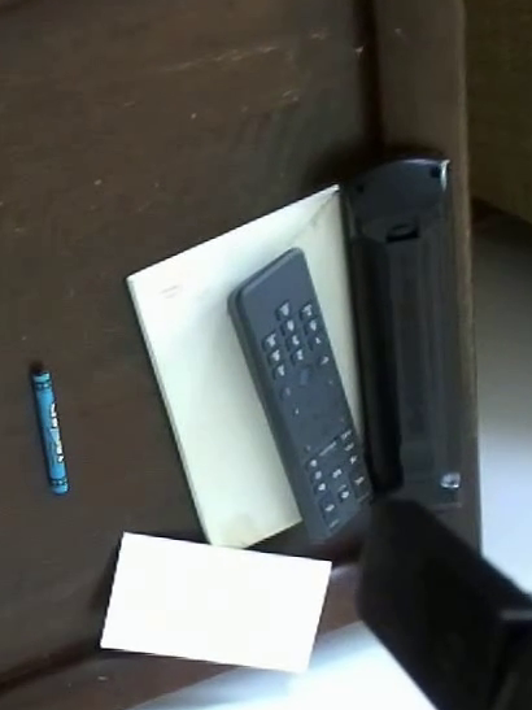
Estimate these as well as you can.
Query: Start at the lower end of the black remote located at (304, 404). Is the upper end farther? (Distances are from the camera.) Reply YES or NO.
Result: NO
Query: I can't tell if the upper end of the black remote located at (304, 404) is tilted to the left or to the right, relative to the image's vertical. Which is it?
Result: left
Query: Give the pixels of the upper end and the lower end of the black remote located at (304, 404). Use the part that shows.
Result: (263, 257) and (347, 555)
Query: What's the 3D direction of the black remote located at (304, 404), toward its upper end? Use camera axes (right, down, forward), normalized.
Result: [-0.23, -0.80, -0.55]
